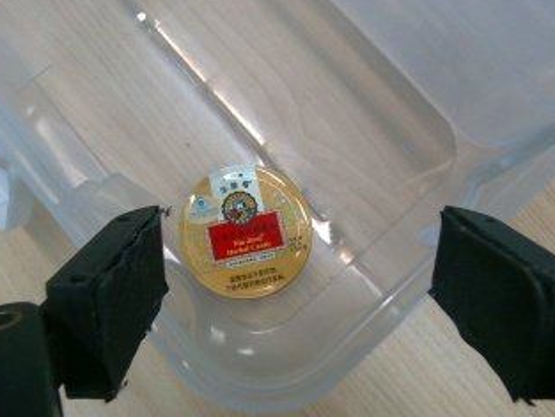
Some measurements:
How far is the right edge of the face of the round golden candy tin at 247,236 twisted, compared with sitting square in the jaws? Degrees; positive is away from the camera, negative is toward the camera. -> -1
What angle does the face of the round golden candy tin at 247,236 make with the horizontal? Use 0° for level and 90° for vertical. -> 2°
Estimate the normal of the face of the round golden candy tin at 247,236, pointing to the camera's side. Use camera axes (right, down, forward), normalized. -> (0.01, -0.13, -0.99)
